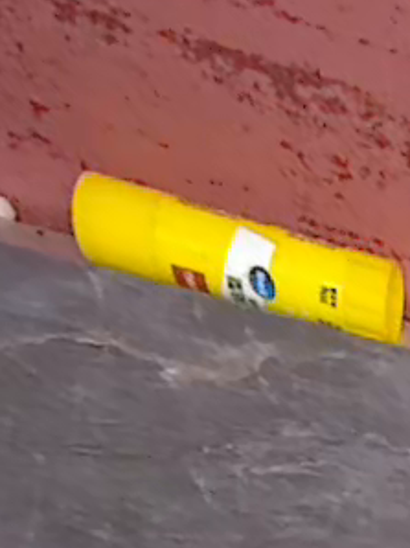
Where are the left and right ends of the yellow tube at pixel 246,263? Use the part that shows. 70,210 and 401,309
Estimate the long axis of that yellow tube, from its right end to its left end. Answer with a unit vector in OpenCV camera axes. x=-0.94, y=-0.15, z=0.32
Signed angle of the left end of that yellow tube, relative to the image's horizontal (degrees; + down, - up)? -17
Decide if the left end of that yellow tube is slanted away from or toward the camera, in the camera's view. Away.
